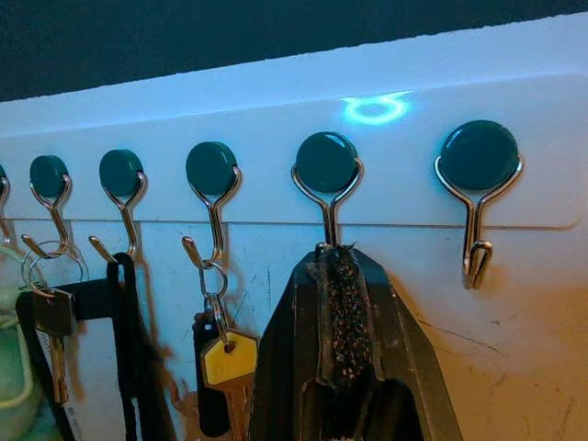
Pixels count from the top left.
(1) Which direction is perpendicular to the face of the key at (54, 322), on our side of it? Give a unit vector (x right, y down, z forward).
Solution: [-0.34, 0.15, -0.93]
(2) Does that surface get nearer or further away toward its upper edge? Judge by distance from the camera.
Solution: Nearer
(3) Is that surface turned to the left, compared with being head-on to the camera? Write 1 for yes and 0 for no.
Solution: 1
